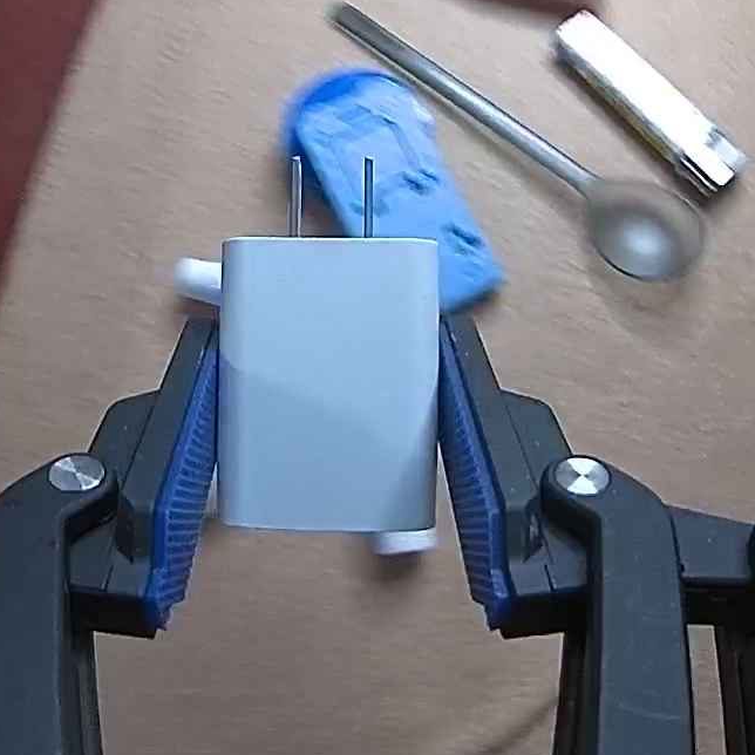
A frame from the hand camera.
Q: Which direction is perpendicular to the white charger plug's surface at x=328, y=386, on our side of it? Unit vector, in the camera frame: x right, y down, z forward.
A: x=0.02, y=0.05, z=-1.00
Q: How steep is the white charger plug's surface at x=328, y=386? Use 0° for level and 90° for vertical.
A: 15°
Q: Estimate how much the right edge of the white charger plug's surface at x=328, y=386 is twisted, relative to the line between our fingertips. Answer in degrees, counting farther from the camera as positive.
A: -3
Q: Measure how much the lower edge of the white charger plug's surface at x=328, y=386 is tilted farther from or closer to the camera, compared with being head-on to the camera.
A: 4° farther
